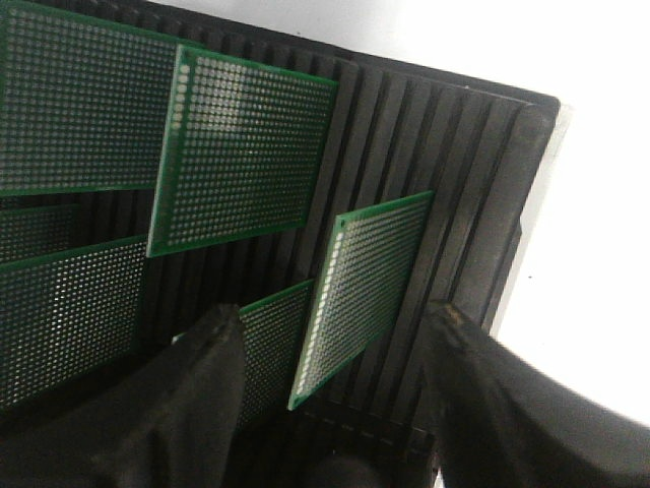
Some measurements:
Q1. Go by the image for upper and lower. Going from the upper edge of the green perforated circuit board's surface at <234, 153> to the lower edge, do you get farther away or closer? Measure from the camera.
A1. farther away

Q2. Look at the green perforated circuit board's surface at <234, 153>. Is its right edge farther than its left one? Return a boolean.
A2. true

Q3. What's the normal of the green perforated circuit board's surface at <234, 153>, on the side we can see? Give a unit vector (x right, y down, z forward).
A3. x=0.80, y=0.36, z=-0.48

